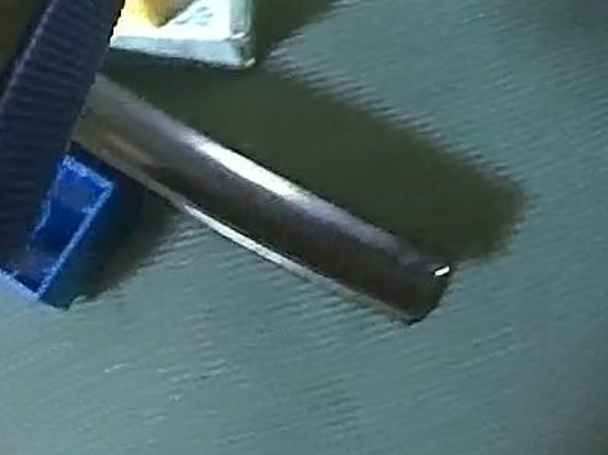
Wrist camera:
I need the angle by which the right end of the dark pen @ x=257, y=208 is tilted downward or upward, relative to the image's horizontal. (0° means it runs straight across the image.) down by 28 degrees
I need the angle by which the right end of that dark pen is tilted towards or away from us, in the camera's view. towards by 12 degrees
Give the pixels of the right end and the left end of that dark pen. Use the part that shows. x=442, y=296 and x=80, y=104
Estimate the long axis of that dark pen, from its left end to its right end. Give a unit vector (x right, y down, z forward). [0.87, 0.47, -0.15]
